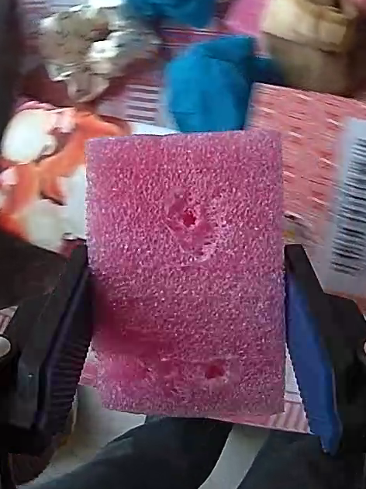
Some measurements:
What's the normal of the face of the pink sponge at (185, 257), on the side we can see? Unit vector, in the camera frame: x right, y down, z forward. (-0.05, 0.06, -1.00)
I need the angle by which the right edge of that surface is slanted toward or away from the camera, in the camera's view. 3° toward
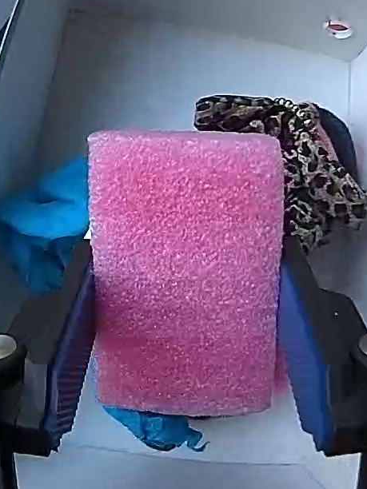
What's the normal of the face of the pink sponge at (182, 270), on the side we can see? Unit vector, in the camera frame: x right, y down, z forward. (0.04, 0.26, -0.96)
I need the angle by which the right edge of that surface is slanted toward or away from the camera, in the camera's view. 2° away
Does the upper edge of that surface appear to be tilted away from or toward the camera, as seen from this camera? toward
